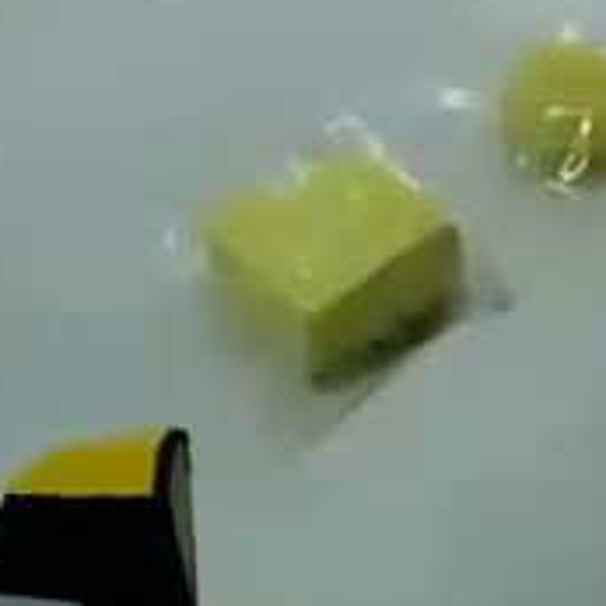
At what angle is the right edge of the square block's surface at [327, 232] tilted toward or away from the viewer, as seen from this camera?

toward the viewer by 5°

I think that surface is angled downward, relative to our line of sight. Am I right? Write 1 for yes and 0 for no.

0

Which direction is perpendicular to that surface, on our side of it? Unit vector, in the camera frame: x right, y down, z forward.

[-0.09, -0.68, -0.73]

